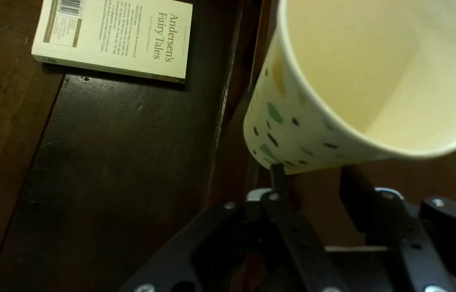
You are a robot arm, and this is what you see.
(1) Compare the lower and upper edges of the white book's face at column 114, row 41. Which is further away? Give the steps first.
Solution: Normal (right, down, forward): (0.17, -0.24, -0.96)
Result: upper
